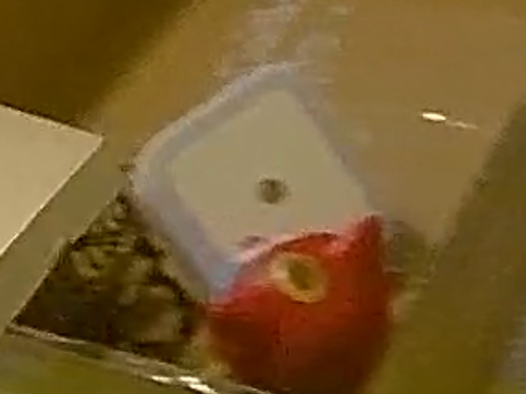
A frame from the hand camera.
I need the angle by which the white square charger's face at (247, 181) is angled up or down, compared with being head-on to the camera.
up by 16 deg
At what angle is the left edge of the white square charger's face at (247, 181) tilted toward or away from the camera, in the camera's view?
toward by 15 deg
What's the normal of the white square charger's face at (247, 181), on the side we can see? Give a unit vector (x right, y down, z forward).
(0.27, -0.25, -0.93)
